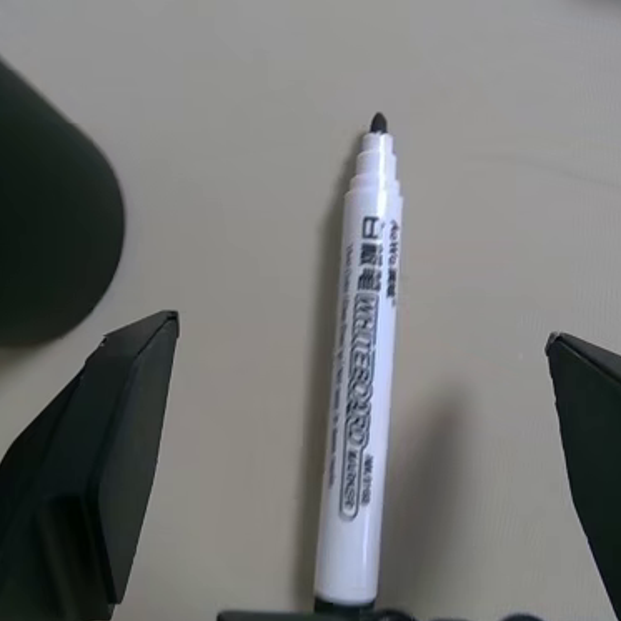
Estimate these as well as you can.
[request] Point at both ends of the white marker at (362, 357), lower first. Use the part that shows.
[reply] (339, 609) and (383, 114)
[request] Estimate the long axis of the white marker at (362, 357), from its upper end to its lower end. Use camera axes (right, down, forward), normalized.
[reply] (-0.10, 0.99, -0.10)
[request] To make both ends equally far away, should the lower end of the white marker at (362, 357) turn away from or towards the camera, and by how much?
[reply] Turn it 3 degrees away from the camera
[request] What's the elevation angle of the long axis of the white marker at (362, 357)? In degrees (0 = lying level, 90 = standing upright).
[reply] 1 degree
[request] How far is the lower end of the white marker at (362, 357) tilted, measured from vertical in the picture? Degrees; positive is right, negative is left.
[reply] -5
